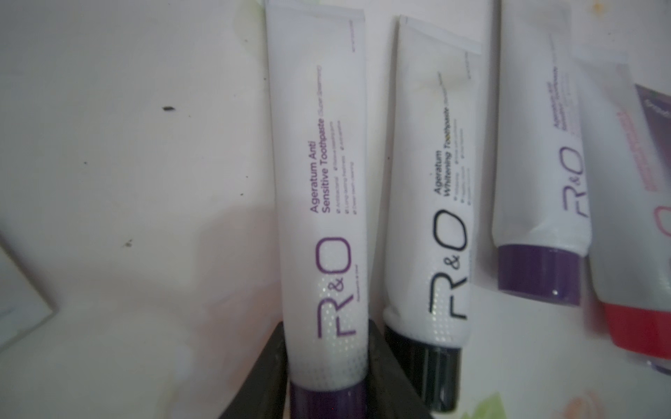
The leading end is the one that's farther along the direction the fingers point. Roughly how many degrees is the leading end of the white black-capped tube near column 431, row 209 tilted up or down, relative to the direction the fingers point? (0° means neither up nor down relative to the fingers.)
Up by 47 degrees
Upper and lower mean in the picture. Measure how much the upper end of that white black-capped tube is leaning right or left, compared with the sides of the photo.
Right by 3 degrees
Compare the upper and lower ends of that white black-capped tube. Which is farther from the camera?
The upper end
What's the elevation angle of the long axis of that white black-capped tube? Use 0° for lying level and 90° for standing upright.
8 degrees
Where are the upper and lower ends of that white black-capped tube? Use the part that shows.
column 442, row 6 and column 420, row 408
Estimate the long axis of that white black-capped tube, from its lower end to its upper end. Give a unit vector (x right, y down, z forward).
x=0.17, y=-0.95, z=0.26
